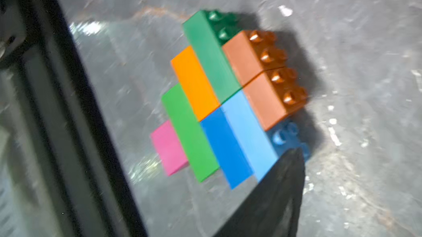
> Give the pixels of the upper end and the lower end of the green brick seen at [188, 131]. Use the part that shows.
[169, 88] and [209, 176]
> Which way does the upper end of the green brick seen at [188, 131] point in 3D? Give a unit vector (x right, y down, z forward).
x=-0.46, y=-0.86, z=0.21
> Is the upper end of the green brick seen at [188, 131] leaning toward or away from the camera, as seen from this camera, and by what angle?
Away by 12 deg.
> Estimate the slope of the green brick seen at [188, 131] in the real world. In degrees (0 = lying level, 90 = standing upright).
0 deg.
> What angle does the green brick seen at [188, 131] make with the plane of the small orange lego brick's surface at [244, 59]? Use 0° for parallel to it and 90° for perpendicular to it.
1 deg.
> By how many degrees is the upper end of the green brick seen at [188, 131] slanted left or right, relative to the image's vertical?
Left by 24 deg.
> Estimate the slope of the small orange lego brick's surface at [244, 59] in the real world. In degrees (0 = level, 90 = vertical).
1 deg.
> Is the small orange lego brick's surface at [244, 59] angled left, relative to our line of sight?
Yes.
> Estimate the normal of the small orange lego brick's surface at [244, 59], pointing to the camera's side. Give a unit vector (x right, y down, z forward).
x=-0.65, y=0.19, z=-0.74
